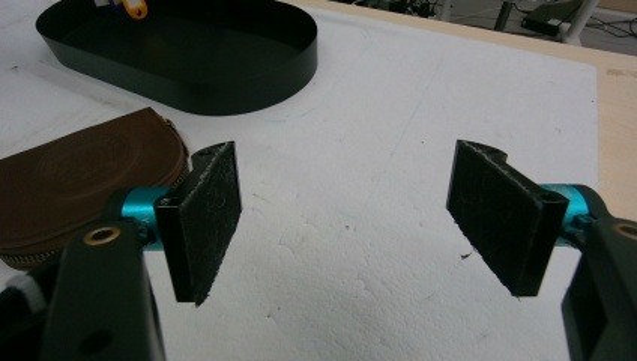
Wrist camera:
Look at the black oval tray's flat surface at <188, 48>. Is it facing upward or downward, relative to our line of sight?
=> Up.
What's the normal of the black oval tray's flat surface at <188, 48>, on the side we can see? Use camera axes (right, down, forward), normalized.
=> x=-0.03, y=-0.65, z=-0.76
